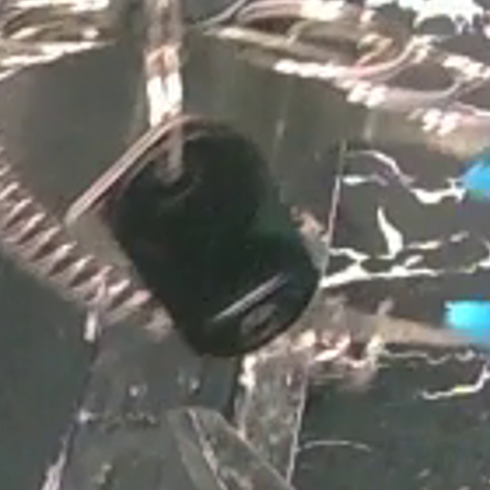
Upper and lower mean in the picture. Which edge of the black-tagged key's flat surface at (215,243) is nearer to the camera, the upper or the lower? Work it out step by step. Normal (right, down, forward): x=0.11, y=0.29, z=-0.95
Result: The upper edge.
